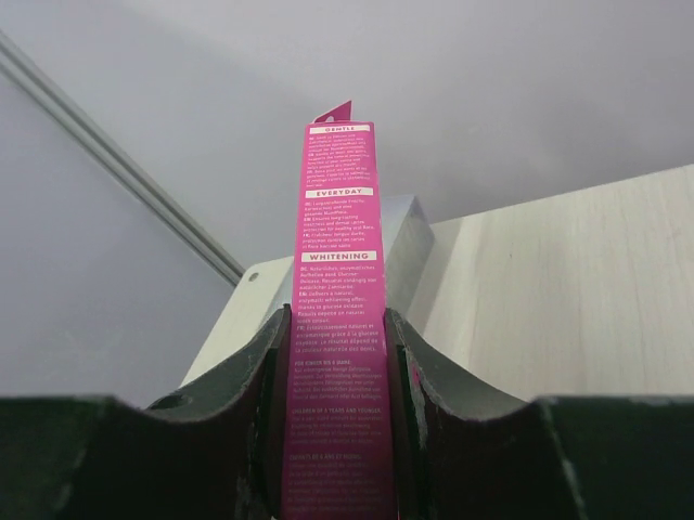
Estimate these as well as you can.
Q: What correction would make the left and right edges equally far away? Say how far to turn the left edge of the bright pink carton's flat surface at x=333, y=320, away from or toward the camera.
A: Turn it 6 deg toward the camera
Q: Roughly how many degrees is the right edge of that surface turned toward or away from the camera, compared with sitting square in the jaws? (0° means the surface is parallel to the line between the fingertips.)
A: 5 deg toward the camera
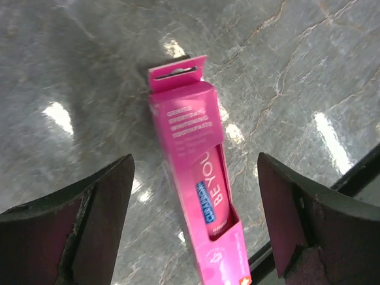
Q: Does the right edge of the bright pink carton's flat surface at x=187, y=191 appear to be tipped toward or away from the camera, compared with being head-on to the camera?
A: Away from the camera
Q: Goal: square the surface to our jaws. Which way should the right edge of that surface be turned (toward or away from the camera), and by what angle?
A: Turn it 18 deg toward the camera
